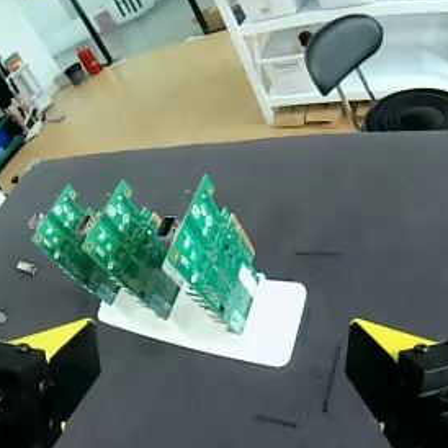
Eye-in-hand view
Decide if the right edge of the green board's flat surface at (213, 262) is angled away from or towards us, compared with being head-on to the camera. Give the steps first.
Normal (right, down, forward): (0.87, 0.02, -0.50)
Result: Away
